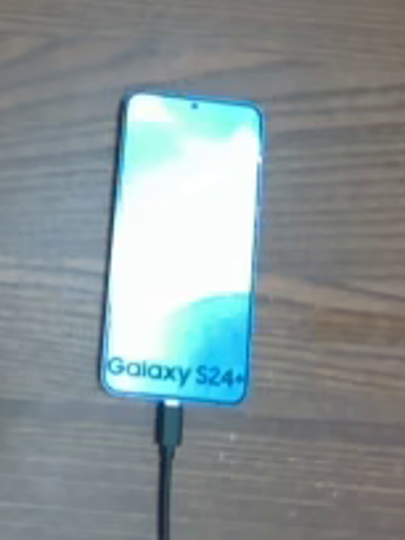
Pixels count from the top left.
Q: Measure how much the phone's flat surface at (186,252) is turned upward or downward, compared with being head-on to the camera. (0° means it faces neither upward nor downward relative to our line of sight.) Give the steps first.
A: Normal (right, down, forward): (0.28, -0.04, -0.96)
Result: up by 4°
